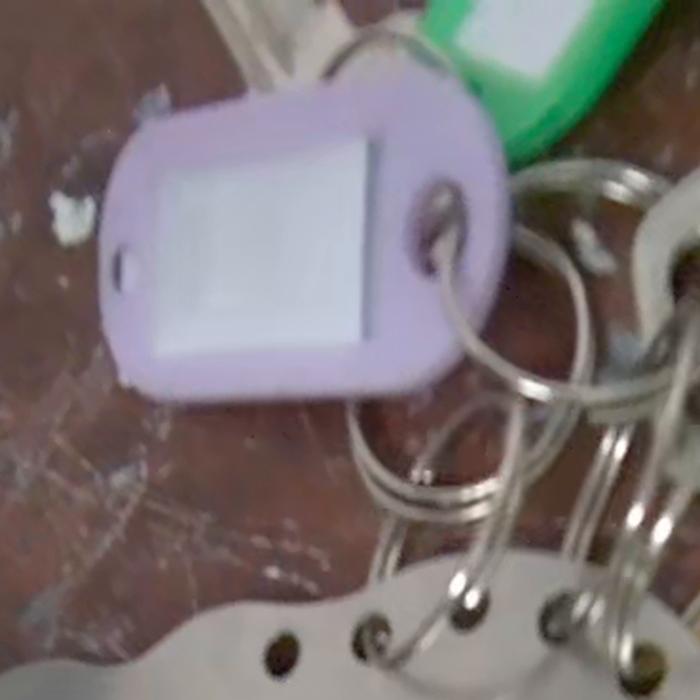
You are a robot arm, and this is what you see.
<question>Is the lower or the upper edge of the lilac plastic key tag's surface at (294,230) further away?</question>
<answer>Upper.</answer>
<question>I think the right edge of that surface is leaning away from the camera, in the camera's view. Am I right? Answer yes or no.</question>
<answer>No.</answer>
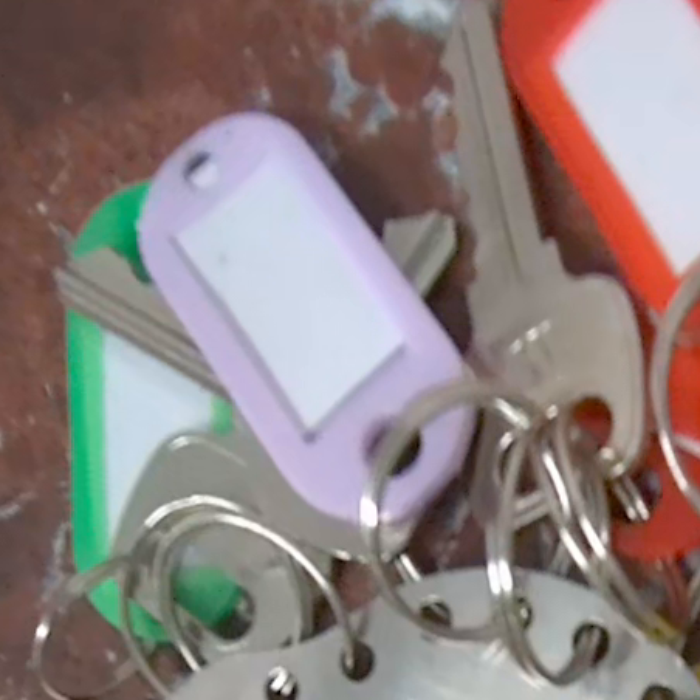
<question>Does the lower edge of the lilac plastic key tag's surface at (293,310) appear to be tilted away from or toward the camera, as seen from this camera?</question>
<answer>Toward.</answer>
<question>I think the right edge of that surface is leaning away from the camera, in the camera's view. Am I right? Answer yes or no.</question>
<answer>No.</answer>
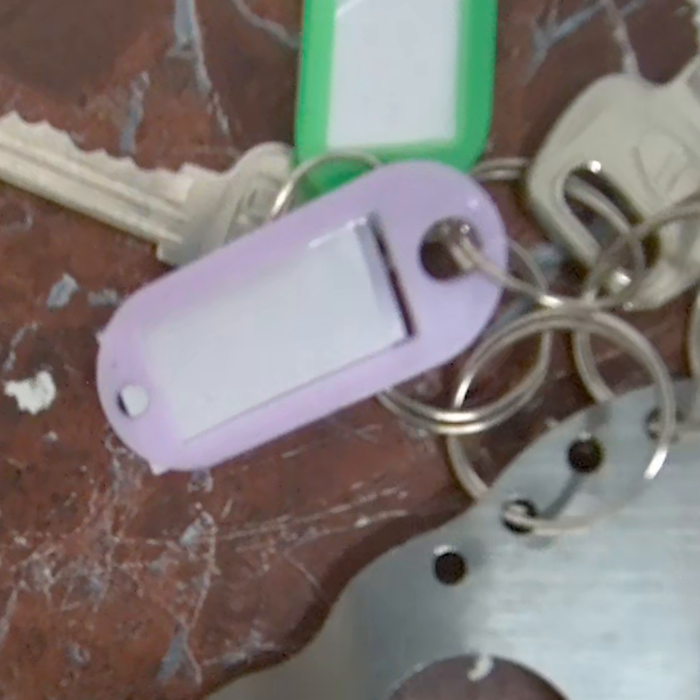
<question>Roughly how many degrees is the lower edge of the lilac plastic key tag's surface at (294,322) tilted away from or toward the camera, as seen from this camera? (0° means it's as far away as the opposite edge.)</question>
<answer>Toward by 6°.</answer>
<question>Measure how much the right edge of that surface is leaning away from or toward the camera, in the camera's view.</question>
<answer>Away by 7°.</answer>
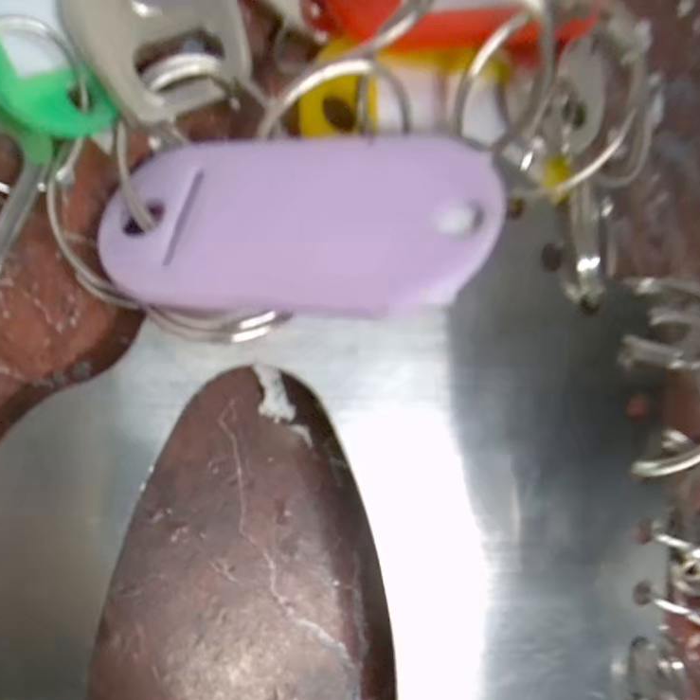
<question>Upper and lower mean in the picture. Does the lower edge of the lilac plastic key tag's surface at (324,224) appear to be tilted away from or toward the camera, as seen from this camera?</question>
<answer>Toward.</answer>
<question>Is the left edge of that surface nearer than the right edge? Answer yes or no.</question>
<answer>No.</answer>
